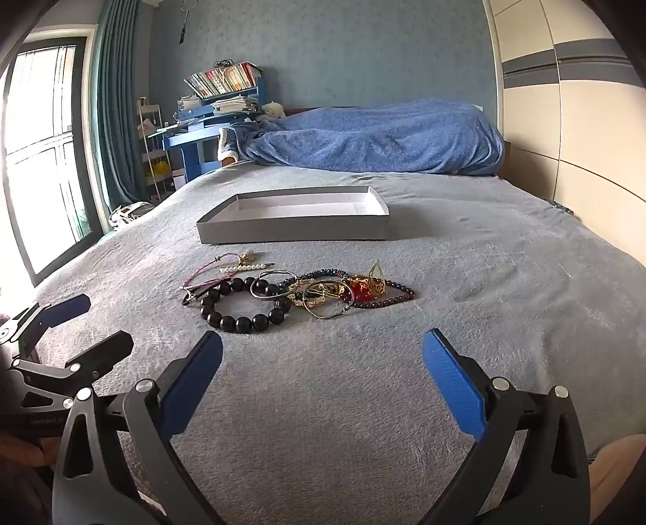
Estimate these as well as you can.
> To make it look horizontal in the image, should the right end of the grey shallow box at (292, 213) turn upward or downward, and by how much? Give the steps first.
Ends: right (388, 209); left (196, 223)
Result: Turn it 4 deg down
